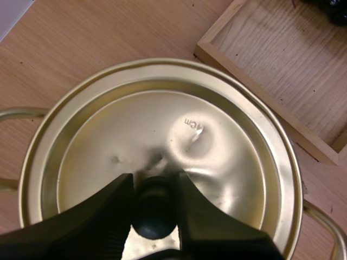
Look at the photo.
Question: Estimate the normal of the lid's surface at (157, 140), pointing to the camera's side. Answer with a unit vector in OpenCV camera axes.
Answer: (-0.01, 0.02, -1.00)

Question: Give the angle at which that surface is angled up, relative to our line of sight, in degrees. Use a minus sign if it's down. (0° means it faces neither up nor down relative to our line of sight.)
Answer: -4

